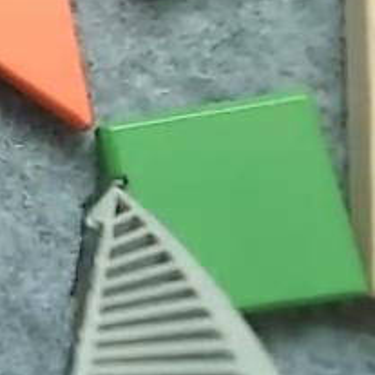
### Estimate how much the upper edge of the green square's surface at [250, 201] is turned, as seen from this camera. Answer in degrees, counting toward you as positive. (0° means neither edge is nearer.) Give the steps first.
Normal (right, down, forward): x=0.26, y=-0.09, z=-0.96
Result: -5

